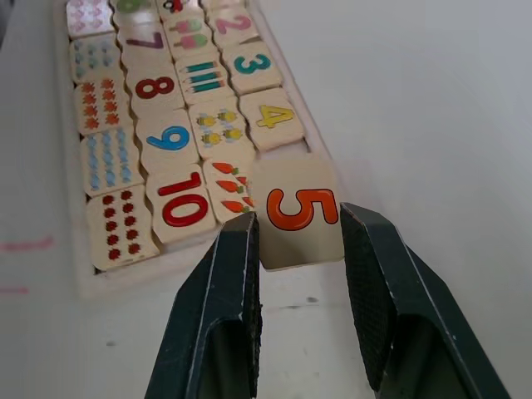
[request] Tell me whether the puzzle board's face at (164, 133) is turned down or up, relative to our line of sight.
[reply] up
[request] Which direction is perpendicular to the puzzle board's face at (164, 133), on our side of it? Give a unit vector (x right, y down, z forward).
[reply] [0.04, -0.40, -0.91]
